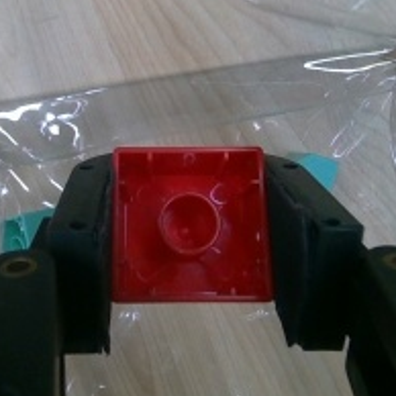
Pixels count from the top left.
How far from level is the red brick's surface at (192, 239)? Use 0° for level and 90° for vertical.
21 degrees
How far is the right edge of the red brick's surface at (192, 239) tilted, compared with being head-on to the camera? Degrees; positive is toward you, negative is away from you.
-2
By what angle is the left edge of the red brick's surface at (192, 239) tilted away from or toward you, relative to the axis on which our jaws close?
Away by 4 degrees
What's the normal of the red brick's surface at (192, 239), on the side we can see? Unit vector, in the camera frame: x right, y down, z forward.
[0.05, -0.21, -0.98]
